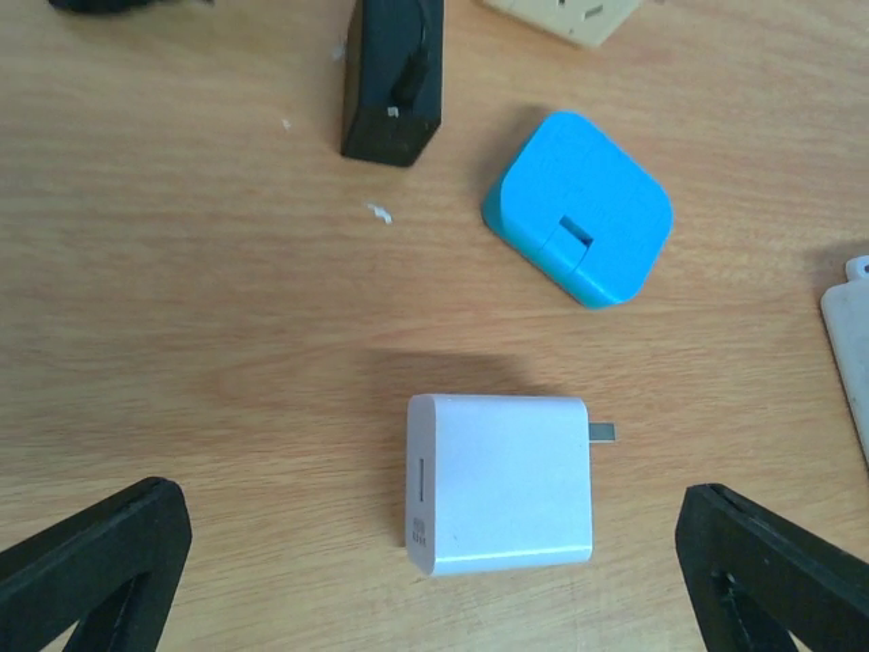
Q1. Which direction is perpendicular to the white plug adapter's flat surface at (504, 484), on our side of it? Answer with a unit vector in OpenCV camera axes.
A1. [0.32, -0.17, -0.93]

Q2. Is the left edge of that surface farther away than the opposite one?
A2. No

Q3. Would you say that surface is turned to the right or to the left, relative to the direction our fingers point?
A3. Right

